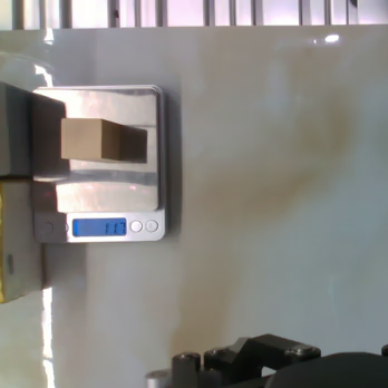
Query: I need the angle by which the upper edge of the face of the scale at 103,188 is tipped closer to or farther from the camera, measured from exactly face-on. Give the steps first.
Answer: Normal (right, down, forward): [-0.29, 0.01, -0.96]
Result: 0°
